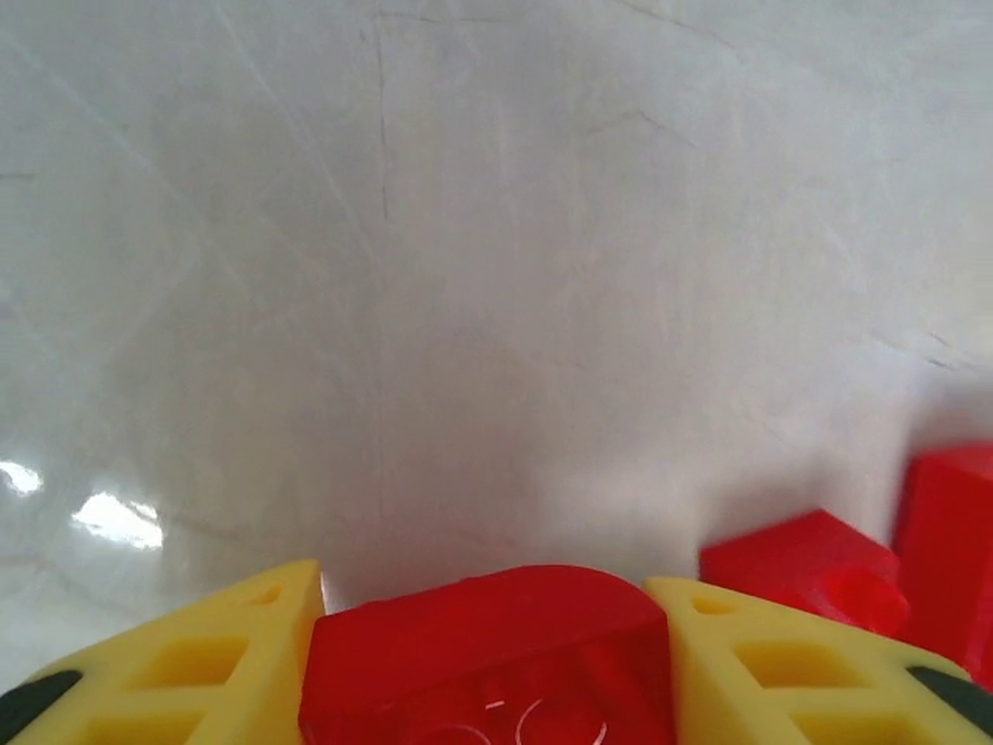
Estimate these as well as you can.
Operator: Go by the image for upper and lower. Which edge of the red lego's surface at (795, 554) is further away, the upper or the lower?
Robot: the upper edge
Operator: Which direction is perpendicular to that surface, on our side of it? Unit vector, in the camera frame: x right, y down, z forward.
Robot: (-0.14, -0.93, -0.34)
